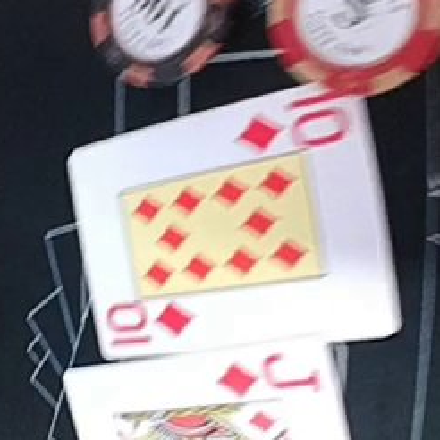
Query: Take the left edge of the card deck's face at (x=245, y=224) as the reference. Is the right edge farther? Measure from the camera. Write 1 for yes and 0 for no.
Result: 0
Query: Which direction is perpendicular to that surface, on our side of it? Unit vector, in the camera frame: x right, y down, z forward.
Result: [-0.44, 0.05, -0.90]
